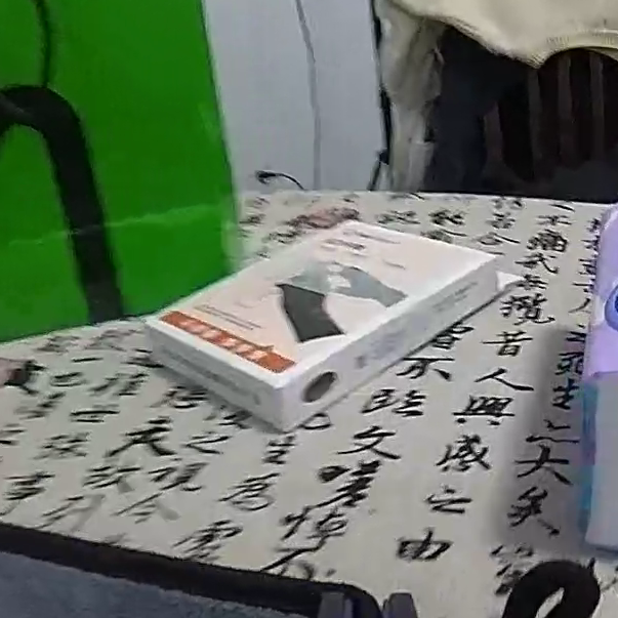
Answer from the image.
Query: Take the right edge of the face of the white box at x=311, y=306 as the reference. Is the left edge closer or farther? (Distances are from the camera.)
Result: farther
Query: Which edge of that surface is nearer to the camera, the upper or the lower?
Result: lower
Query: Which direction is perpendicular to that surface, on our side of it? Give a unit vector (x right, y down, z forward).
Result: x=-0.15, y=-0.88, z=-0.45
